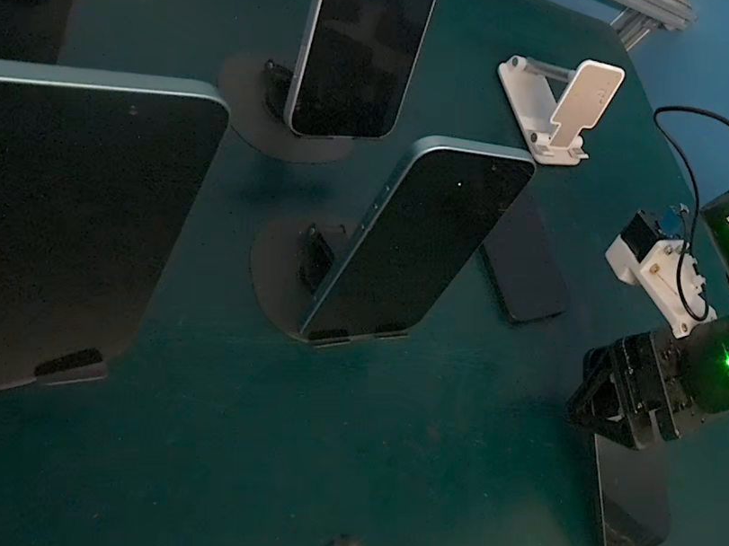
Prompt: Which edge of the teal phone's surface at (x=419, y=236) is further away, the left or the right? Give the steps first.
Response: Normal (right, down, forward): x=0.28, y=0.80, z=-0.52
Result: The right edge

